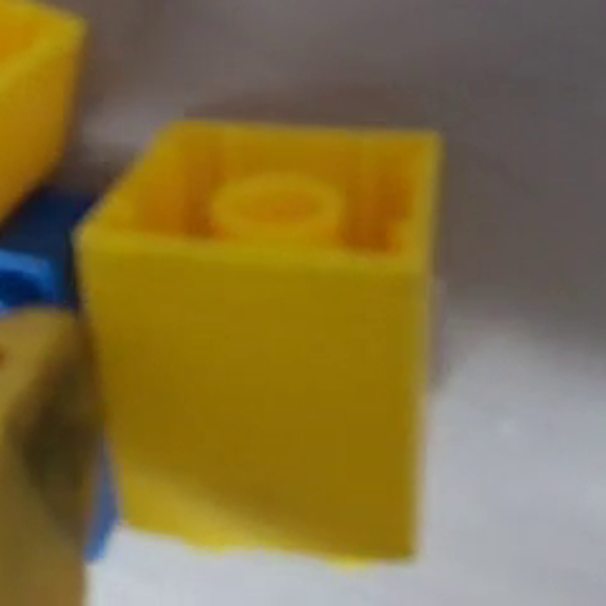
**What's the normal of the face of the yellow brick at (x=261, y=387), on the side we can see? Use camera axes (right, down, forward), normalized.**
x=-0.14, y=0.47, z=-0.87

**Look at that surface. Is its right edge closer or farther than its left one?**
closer

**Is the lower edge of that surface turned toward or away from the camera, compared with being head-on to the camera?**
away

